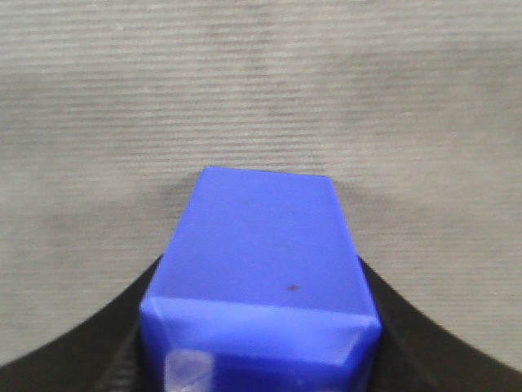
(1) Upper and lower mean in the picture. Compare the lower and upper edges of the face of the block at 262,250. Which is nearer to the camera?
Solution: the lower edge
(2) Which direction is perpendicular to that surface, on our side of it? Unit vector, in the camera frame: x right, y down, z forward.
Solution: x=0.07, y=-0.87, z=-0.49
